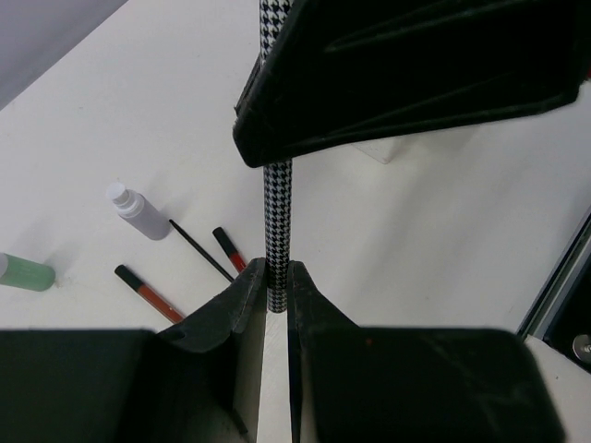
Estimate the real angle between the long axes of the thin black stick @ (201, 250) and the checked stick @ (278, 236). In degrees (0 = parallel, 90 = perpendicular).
69 degrees
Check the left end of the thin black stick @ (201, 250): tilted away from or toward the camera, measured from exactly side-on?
away from the camera
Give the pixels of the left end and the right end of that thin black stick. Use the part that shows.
(169, 220) and (231, 280)
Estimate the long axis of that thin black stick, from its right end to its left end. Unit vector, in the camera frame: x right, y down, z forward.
x=-0.74, y=-0.63, z=0.24
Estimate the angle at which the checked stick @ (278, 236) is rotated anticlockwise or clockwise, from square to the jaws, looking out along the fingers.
2 degrees clockwise
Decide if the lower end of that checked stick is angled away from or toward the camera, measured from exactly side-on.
away from the camera
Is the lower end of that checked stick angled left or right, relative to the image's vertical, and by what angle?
1 degree left
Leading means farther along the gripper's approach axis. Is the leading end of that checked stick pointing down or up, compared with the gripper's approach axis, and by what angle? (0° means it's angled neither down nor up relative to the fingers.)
74 degrees up
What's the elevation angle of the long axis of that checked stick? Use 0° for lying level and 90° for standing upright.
53 degrees
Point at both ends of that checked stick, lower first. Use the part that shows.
(277, 313) and (279, 159)
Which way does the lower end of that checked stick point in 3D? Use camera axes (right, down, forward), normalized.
x=-0.04, y=0.83, z=0.56
